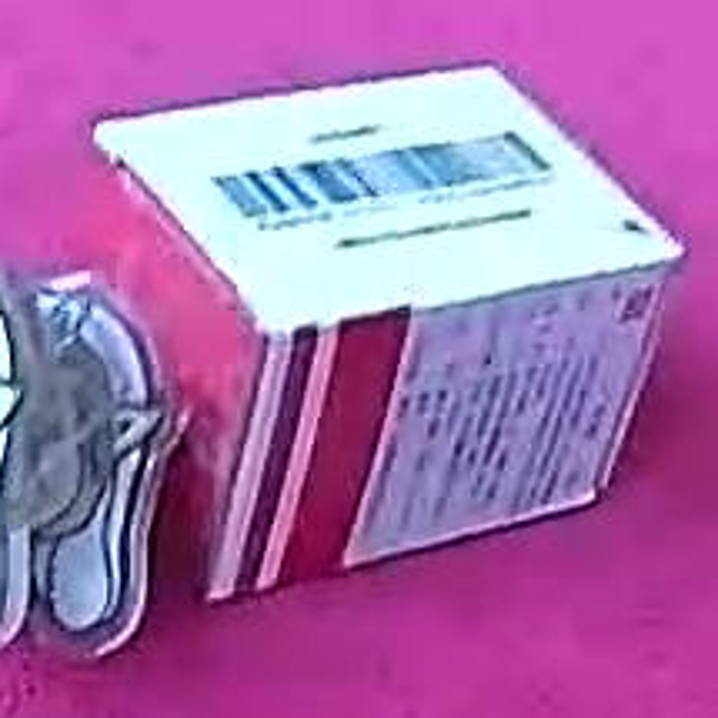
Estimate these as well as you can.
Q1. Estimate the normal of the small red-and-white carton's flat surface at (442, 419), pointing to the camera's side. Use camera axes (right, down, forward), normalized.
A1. (0.52, 0.57, -0.64)

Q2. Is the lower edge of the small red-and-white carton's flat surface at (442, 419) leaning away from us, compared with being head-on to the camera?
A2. Yes

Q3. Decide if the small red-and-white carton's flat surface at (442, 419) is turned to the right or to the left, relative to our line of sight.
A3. To the right

